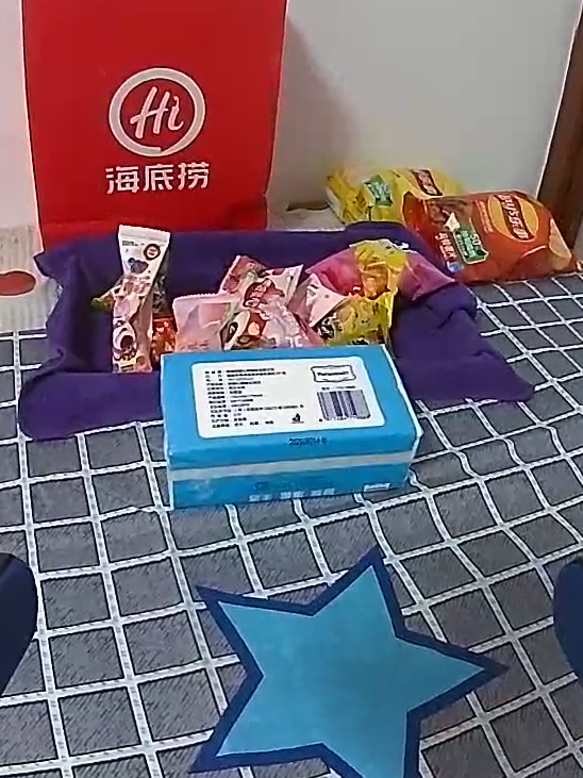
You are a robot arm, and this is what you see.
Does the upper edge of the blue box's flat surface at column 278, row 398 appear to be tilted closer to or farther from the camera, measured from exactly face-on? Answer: Farther
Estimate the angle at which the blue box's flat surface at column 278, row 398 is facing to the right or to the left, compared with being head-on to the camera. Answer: Right by 7 degrees
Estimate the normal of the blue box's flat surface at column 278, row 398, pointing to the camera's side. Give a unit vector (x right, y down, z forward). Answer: (0.10, -0.71, -0.70)
